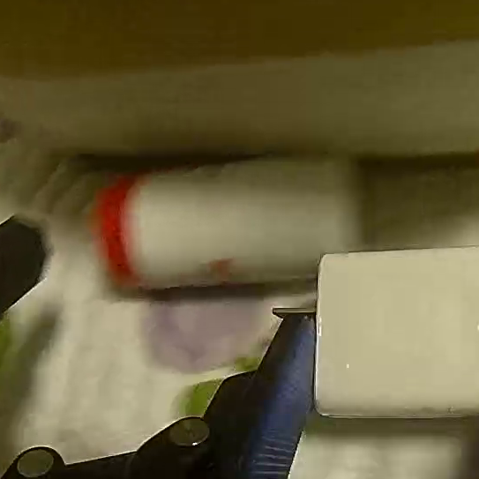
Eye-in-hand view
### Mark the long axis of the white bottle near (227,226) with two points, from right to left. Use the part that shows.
(359,210) and (96,242)

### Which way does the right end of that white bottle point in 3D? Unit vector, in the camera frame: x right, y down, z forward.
(0.95, -0.12, -0.31)

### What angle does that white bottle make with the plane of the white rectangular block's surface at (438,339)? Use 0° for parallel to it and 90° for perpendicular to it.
5°

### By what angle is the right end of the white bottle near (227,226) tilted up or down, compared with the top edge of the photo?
up by 7°

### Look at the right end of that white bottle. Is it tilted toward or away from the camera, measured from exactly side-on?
toward

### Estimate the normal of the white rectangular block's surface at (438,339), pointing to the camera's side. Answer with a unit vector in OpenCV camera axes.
(-0.41, -0.39, -0.82)

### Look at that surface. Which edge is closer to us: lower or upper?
lower

